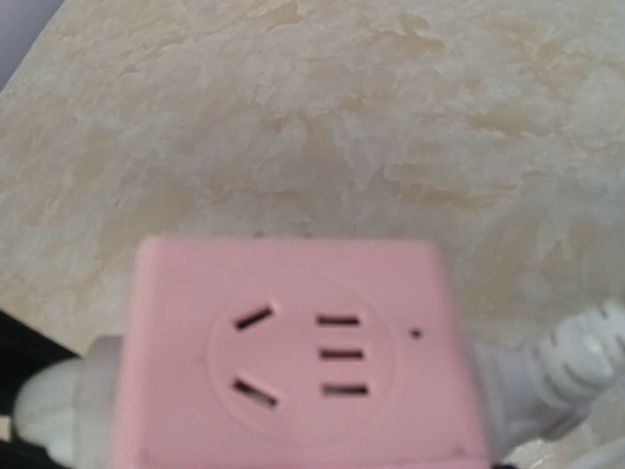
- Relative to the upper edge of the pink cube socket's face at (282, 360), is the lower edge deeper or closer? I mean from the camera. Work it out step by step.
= Normal (right, down, forward): (0.10, -0.61, -0.79)
Result: Closer.
